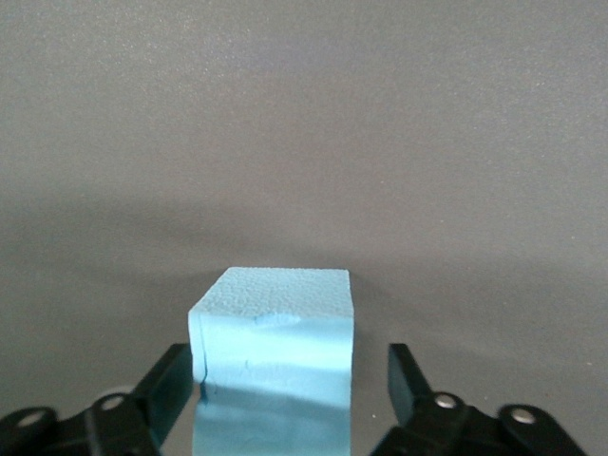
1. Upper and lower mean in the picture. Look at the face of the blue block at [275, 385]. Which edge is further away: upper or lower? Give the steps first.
Normal (right, down, forward): (-0.04, 0.11, -0.99)
Result: Lower
